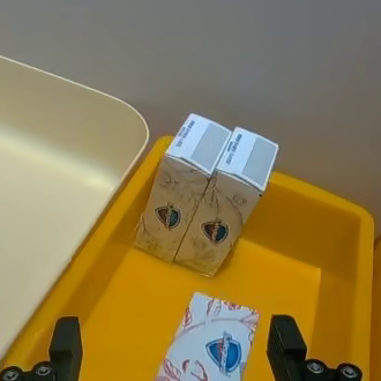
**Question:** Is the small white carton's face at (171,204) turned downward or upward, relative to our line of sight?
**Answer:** Down

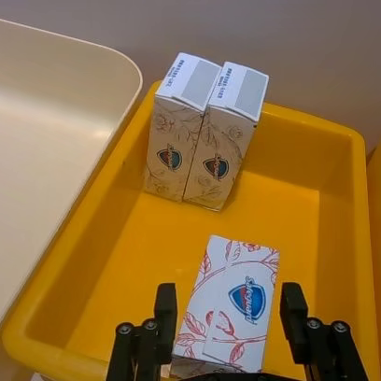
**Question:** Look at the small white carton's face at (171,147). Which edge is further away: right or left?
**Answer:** Left

